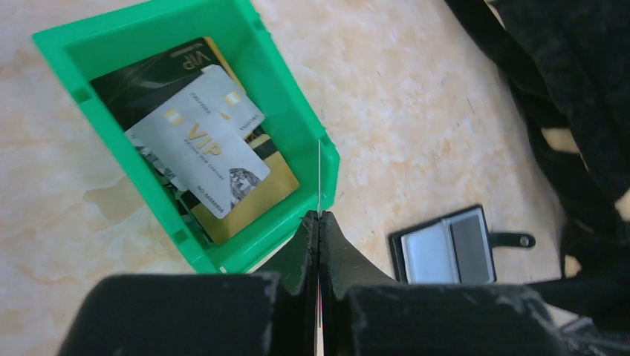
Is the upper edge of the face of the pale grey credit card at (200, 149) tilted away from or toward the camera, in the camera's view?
Away from the camera
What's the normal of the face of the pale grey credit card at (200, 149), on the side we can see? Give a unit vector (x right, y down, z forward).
x=0.44, y=-0.10, z=-0.89
